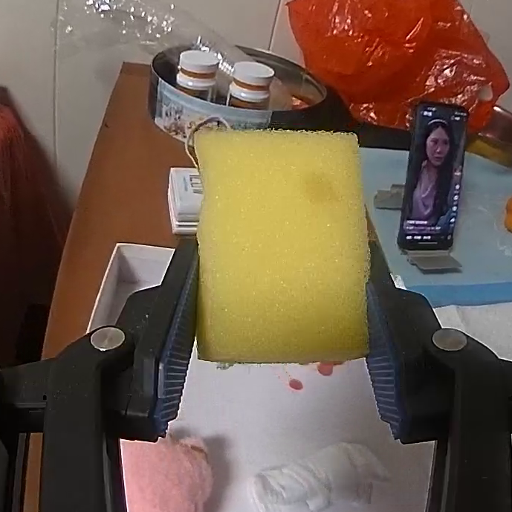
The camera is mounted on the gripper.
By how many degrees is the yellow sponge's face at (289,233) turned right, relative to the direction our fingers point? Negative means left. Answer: 2
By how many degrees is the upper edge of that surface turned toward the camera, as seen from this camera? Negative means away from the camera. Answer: -12
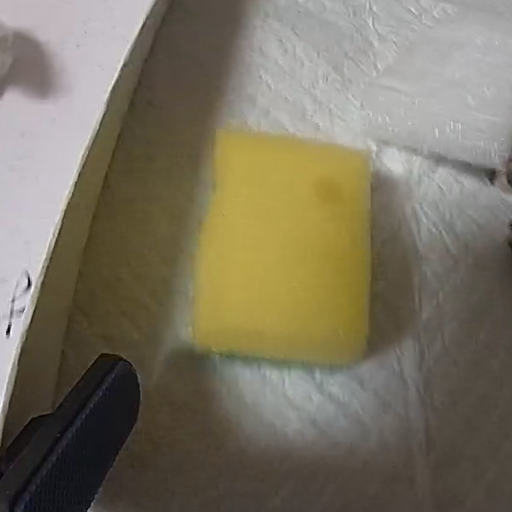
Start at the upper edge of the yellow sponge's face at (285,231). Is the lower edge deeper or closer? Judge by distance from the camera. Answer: closer
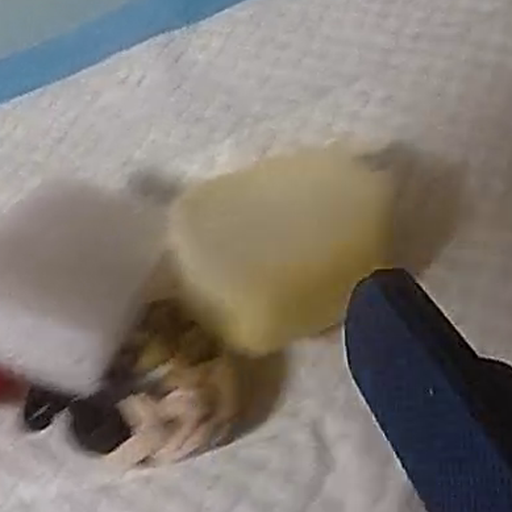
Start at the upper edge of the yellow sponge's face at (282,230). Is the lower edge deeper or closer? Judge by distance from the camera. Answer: closer
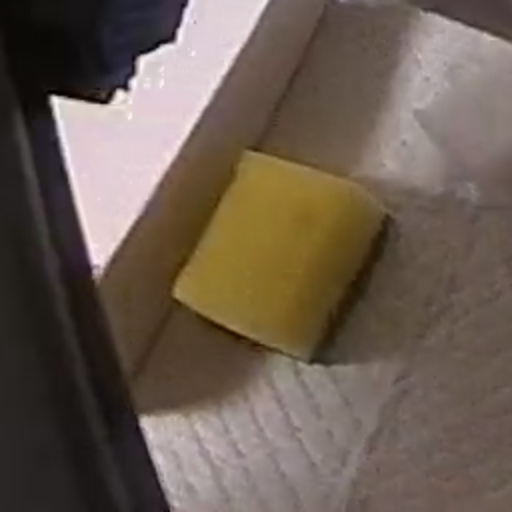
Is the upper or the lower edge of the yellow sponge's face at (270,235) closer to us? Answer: the lower edge
